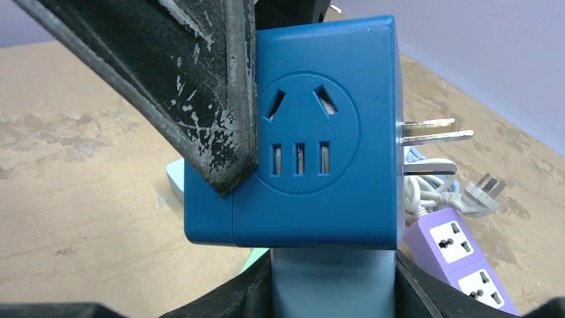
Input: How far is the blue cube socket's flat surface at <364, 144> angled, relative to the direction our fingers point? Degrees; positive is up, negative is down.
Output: 44
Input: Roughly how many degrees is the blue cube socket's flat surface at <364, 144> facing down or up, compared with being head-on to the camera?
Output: Up by 5 deg.
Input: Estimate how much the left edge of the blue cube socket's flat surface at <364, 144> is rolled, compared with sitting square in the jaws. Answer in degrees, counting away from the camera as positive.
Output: 10
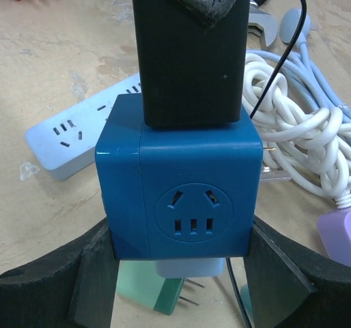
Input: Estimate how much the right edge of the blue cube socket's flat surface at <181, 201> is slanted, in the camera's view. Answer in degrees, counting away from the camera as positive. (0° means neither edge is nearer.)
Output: 2
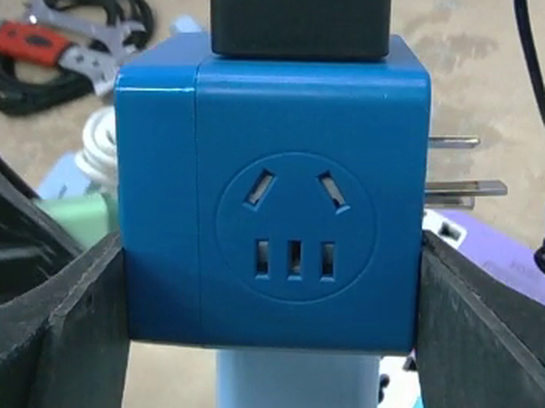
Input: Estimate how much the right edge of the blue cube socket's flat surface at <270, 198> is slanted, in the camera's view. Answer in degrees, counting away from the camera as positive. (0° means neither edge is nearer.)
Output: -6
